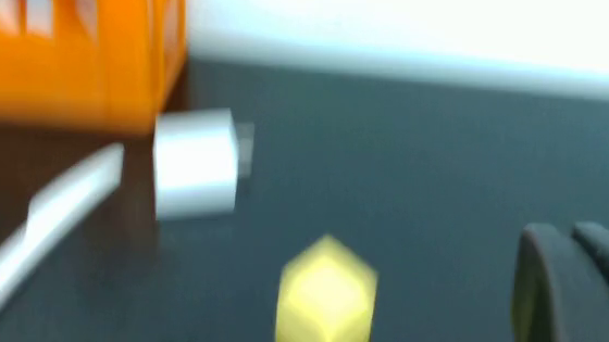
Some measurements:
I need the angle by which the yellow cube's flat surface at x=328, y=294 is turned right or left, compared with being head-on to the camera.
8° right.

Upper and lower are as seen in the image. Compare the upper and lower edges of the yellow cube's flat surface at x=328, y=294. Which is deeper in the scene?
Upper.

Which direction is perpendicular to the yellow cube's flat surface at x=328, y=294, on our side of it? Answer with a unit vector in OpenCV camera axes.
x=0.08, y=-0.75, z=-0.65

